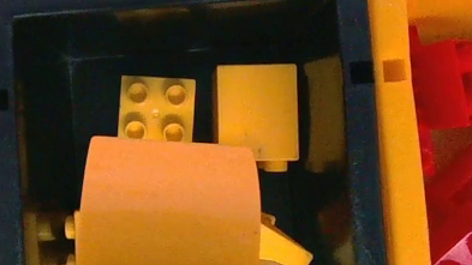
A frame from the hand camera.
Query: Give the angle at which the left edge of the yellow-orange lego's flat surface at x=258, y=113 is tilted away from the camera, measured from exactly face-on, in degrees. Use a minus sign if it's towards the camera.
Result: -9
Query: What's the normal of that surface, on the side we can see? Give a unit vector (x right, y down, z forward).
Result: [0.11, 0.02, -0.99]
